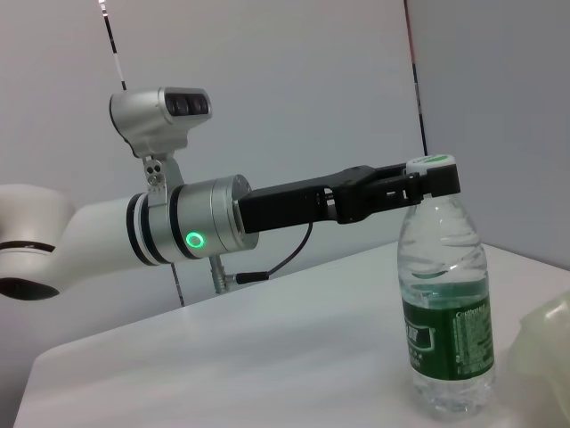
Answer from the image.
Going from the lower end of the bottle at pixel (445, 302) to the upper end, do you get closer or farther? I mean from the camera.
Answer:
Closer.
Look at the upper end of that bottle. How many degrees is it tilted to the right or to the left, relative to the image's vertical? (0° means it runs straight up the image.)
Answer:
To the left by 6°.
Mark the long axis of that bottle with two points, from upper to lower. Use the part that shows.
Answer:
(435, 194) and (457, 418)
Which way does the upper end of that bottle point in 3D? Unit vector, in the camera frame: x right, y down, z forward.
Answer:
[-0.13, -0.98, -0.13]
